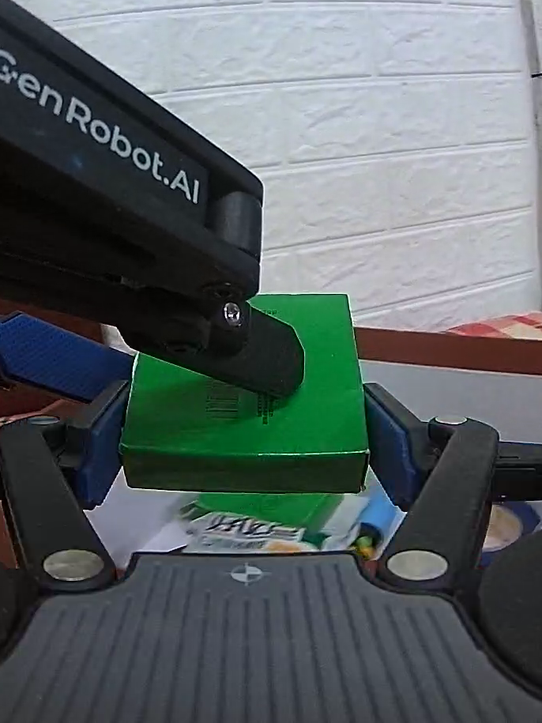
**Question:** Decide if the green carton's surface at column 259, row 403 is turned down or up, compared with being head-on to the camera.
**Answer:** Up.

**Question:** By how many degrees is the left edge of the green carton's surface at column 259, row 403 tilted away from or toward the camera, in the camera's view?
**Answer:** Toward the camera by 1°.

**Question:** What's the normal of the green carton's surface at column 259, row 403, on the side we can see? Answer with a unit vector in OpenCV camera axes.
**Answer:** [0.03, -0.64, -0.77]

